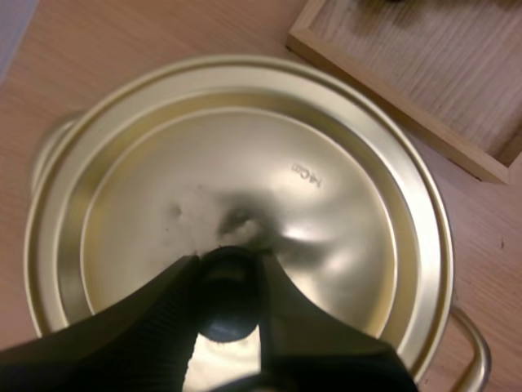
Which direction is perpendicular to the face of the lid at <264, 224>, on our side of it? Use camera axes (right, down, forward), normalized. [-0.03, 0.12, -0.99]
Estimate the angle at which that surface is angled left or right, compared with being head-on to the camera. left by 1°
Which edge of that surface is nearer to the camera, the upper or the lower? upper
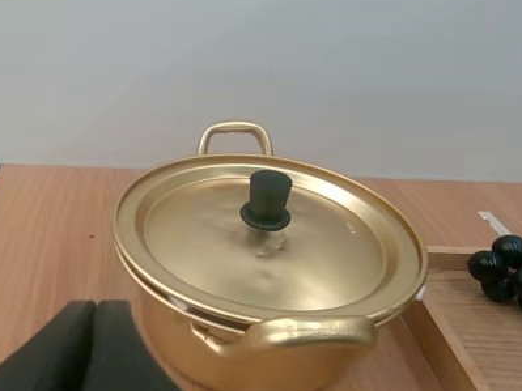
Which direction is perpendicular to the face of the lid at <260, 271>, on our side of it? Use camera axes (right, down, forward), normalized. [0.15, -0.87, -0.47]
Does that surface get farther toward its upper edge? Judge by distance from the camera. yes
